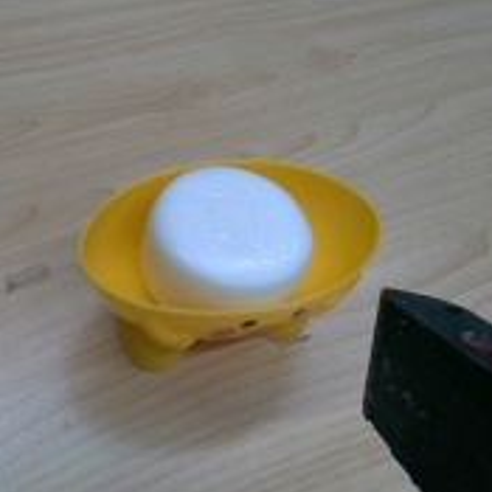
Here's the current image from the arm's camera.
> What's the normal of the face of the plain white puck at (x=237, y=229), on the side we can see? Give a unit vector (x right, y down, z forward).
[0.25, -0.59, -0.76]
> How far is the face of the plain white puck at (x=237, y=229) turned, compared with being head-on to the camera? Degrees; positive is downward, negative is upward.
-39
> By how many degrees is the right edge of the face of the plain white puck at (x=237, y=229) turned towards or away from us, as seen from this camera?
Away by 18°
